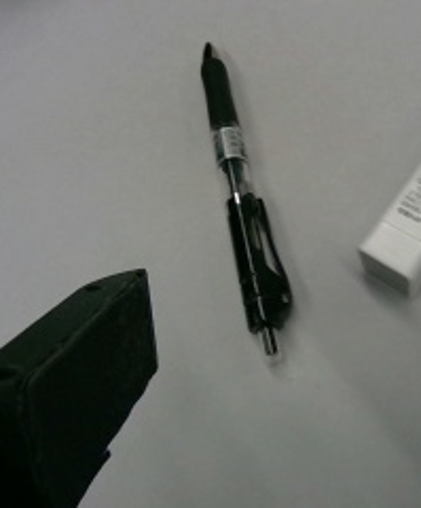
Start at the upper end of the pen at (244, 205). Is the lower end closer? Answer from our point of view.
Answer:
Yes.
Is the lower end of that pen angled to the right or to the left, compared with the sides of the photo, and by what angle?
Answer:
Right by 14°.
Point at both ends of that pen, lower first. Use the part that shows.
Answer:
(280, 353) and (205, 43)
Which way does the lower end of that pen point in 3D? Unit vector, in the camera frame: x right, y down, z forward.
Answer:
x=0.16, y=0.85, z=-0.50
